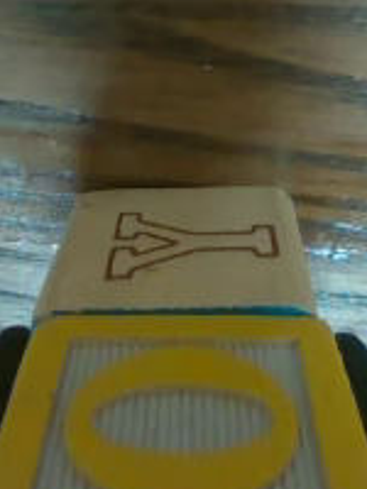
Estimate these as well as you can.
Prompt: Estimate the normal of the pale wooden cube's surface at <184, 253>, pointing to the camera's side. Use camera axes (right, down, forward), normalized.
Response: (-0.05, -0.88, -0.47)

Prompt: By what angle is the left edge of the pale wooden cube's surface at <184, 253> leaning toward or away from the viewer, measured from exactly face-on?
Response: 5 degrees away.

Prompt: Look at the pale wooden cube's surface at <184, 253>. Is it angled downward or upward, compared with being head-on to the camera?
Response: Up.

